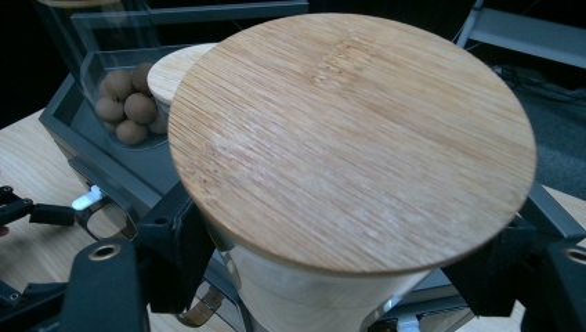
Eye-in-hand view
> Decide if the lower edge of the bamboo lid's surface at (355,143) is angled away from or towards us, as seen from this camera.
Towards.
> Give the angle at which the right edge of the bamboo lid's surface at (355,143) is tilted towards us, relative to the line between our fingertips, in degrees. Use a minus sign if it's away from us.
1
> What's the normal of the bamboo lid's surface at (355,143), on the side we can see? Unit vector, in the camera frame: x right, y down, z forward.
[0.00, -0.56, -0.83]
